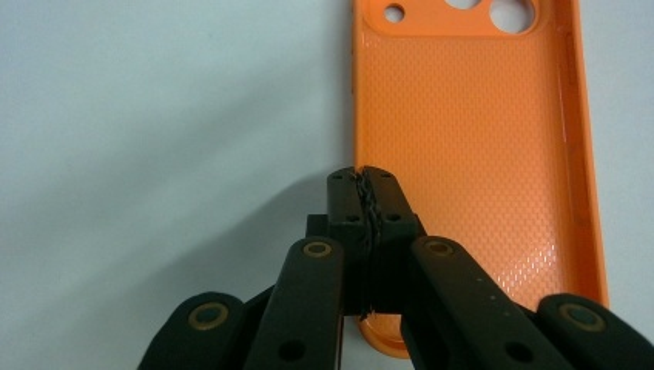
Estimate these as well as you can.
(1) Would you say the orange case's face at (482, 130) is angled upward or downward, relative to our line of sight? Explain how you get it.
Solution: Normal (right, down, forward): (-0.02, -0.16, -0.99)
Result: up
